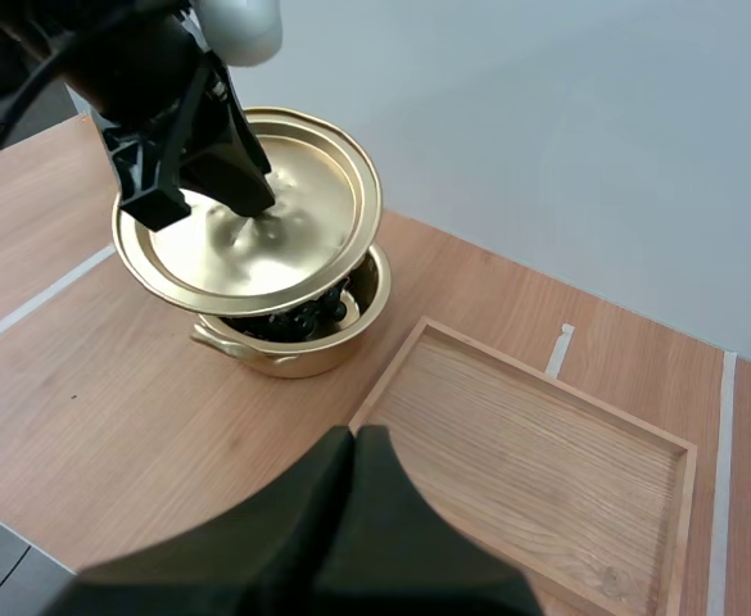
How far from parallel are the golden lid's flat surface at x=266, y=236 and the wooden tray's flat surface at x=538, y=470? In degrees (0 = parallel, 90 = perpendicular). 12 degrees
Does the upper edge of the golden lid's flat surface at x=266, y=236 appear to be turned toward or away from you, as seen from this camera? away
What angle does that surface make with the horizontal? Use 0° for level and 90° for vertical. 12 degrees
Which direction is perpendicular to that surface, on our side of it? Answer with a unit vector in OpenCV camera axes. (0.07, -0.47, -0.88)
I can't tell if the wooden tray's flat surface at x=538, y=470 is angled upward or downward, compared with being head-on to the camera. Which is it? up
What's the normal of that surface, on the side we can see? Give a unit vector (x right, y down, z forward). (0.06, -0.64, -0.77)
